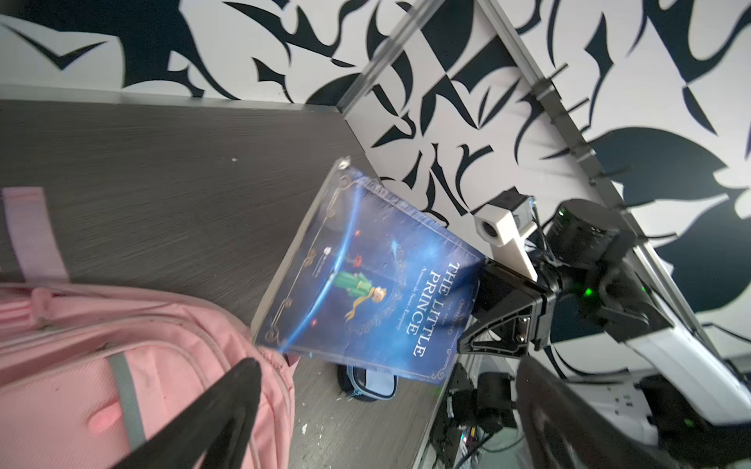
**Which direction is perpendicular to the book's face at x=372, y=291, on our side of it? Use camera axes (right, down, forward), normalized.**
x=0.46, y=0.17, z=-0.87

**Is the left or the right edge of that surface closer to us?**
left

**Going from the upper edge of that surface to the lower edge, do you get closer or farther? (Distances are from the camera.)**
farther

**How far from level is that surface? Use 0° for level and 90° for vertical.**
41 deg

